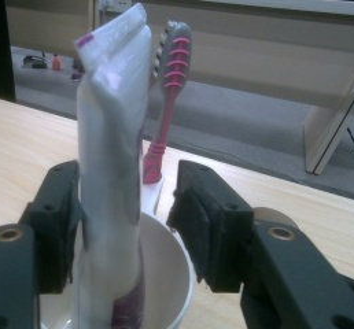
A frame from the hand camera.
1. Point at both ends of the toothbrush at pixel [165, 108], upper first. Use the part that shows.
[183, 22] and [150, 185]
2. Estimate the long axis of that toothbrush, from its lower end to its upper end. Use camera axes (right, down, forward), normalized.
x=0.20, y=-0.74, z=-0.64
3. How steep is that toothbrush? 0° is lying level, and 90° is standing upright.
85°
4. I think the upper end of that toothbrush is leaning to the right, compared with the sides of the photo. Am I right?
yes
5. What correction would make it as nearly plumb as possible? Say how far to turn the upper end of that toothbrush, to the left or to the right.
turn it 2° to the left
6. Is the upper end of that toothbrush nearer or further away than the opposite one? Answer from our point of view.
nearer
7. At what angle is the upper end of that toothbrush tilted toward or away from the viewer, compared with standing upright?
5° toward the viewer
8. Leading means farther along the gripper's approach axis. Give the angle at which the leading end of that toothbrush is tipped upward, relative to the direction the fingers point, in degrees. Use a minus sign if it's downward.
-66
